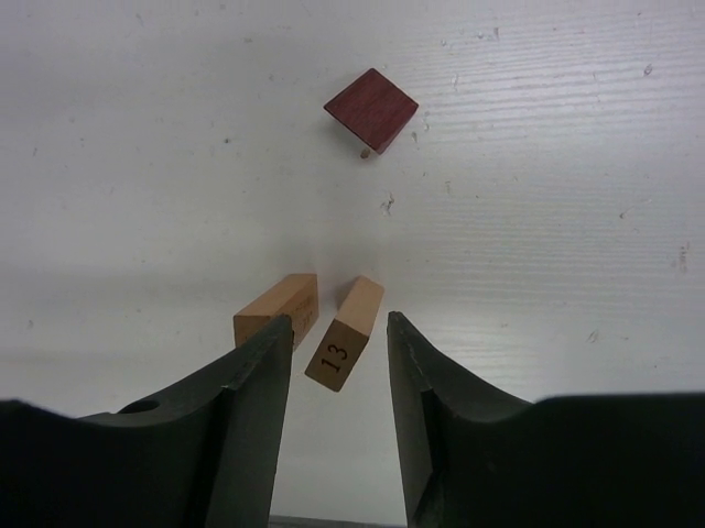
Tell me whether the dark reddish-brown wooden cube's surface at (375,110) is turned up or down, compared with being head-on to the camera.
up

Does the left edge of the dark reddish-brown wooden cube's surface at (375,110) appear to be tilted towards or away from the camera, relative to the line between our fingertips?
towards

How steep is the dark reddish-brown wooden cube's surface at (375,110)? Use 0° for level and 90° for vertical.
43°

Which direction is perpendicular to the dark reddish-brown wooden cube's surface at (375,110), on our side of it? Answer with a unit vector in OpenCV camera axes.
[0.34, -0.37, -0.86]

